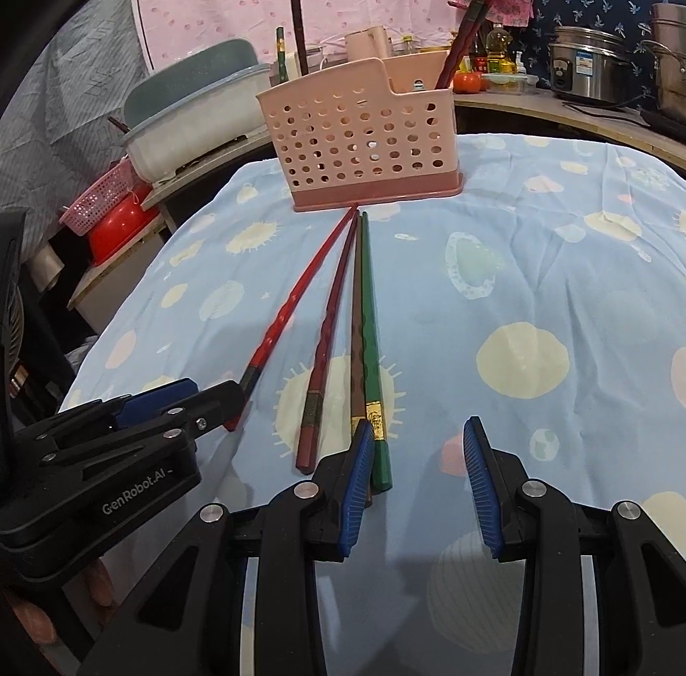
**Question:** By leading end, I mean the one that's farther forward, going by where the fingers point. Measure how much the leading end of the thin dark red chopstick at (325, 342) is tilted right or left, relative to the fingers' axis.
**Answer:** 3° left

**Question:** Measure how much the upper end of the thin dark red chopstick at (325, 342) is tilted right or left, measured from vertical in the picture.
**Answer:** 11° right

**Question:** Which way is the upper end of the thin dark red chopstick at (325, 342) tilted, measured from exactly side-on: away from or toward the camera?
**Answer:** Away from the camera

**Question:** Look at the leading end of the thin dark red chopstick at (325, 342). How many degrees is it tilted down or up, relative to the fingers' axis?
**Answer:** 34° up

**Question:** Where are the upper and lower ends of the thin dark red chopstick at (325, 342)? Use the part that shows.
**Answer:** (357, 212) and (304, 473)

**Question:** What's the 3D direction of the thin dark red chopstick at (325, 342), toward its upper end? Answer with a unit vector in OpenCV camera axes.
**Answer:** [0.12, -0.73, 0.68]

